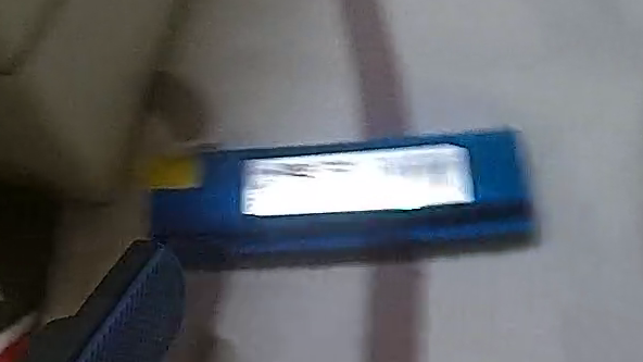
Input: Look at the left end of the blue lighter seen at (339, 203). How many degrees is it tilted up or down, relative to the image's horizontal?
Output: 5 deg down
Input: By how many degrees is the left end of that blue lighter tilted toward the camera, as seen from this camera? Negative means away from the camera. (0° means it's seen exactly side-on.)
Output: -7
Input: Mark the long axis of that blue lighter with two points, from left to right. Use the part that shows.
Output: (150, 215) and (529, 183)
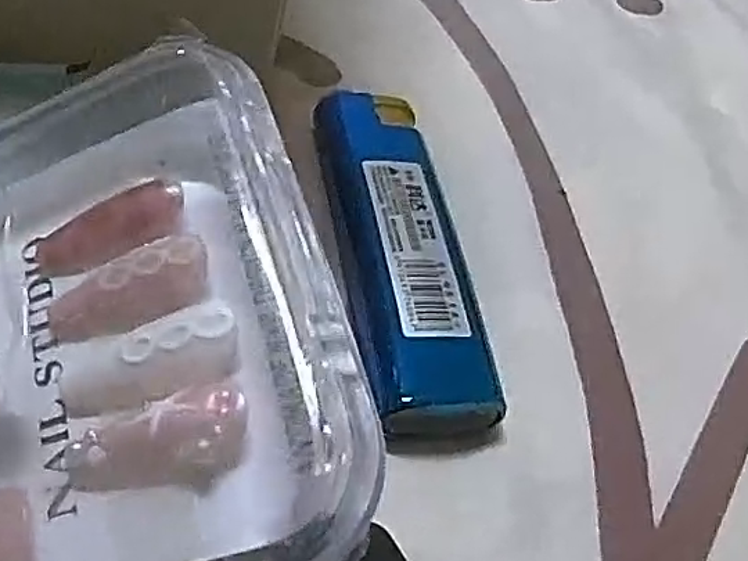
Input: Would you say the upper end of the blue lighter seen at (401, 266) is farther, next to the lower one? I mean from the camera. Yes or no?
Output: yes
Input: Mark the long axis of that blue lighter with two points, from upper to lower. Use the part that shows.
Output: (343, 87) and (449, 447)
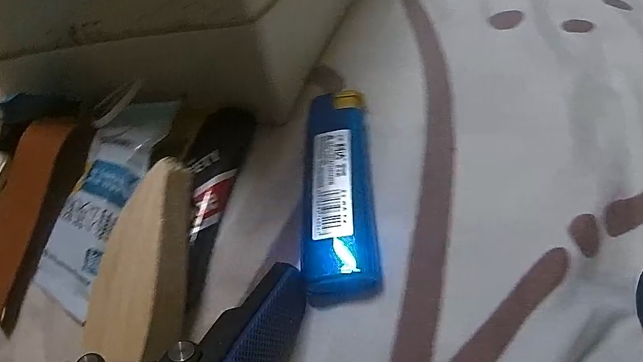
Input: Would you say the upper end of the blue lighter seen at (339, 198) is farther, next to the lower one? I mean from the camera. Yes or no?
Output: yes
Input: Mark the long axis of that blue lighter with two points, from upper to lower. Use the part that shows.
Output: (341, 89) and (343, 305)
